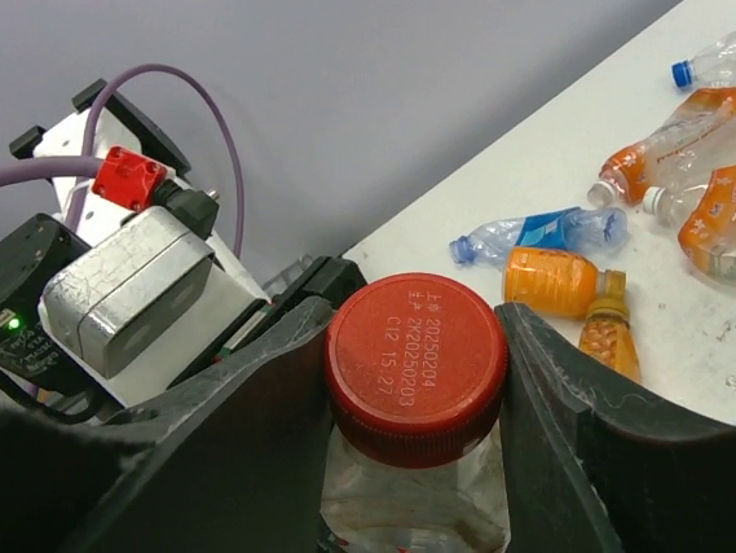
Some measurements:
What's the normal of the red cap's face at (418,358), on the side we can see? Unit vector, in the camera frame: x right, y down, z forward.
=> x=-0.11, y=-0.62, z=-0.78
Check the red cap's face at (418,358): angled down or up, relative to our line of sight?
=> Up.
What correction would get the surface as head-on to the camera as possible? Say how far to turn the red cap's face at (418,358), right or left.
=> Turn it right by 3 degrees.
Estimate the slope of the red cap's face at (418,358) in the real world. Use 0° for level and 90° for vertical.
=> 22 degrees.
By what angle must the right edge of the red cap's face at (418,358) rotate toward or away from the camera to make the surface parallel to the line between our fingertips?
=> Turn it away from the camera by 2 degrees.
